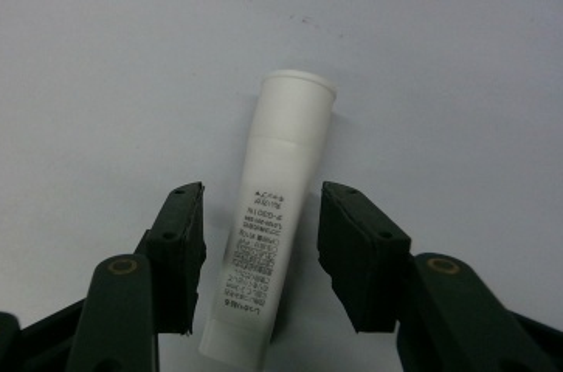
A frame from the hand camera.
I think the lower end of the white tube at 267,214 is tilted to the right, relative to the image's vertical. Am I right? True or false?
False.
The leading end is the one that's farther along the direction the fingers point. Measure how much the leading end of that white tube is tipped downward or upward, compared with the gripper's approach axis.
Up by 70 degrees.
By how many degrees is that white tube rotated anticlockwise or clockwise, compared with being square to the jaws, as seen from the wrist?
Clockwise by 14 degrees.
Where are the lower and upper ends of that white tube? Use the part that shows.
231,363 and 301,72
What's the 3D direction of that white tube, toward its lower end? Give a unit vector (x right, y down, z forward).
x=-0.23, y=0.97, z=-0.07
